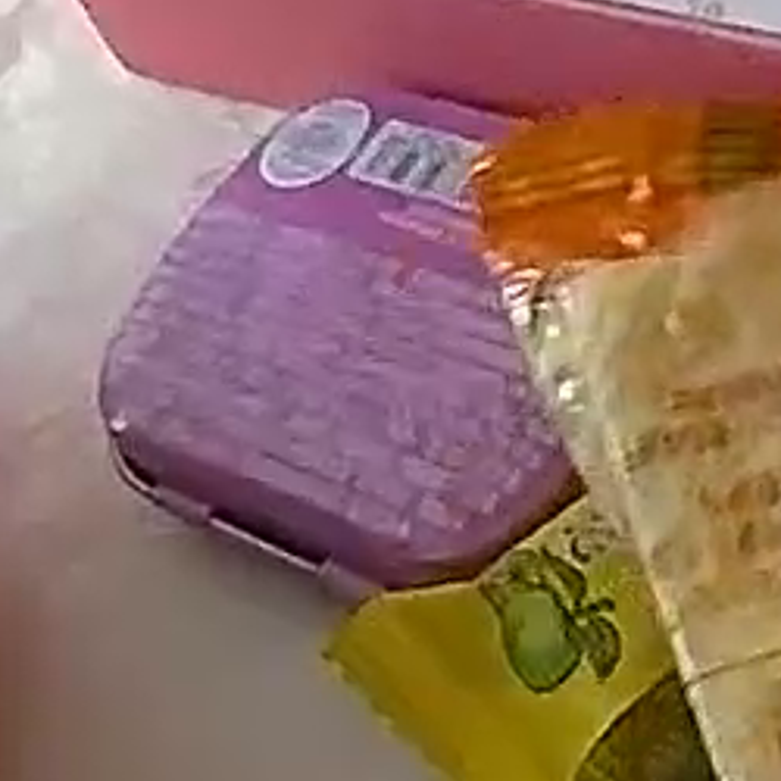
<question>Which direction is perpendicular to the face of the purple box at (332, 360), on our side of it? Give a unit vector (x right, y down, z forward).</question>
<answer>[-0.44, -0.55, -0.71]</answer>
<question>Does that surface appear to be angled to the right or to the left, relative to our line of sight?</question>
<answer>Left</answer>
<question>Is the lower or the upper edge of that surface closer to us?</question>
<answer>Lower</answer>
